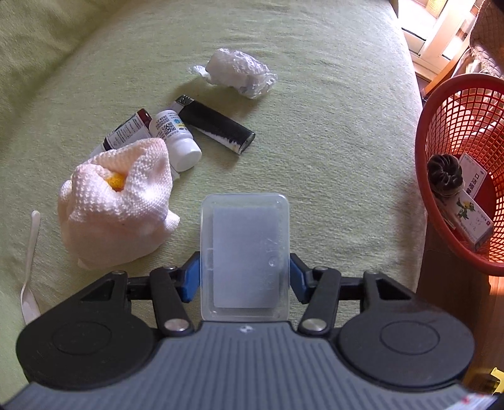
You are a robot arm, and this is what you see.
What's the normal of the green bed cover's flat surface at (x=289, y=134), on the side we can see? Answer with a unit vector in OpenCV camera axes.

(0.00, -0.26, -0.97)

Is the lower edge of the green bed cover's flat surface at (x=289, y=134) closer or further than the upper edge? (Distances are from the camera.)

Closer.

